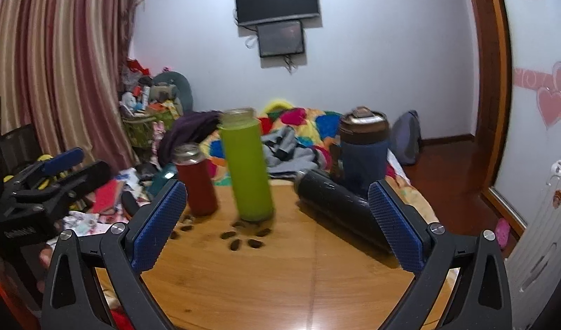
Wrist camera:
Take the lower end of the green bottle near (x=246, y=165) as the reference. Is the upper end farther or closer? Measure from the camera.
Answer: closer
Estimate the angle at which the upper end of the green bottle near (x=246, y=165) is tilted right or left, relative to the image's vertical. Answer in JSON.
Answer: {"direction": "left", "degrees": 13}
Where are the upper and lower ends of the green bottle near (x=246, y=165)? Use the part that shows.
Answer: (x=234, y=109) and (x=259, y=221)
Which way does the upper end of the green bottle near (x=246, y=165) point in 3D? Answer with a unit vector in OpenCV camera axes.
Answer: x=-0.16, y=-0.91, z=-0.39
